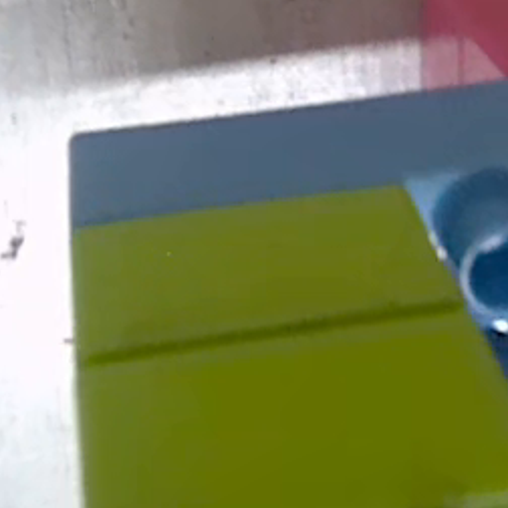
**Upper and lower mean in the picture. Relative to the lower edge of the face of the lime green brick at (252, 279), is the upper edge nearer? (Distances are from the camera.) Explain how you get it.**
Normal (right, down, forward): x=-0.06, y=-0.87, z=-0.49
Result: no

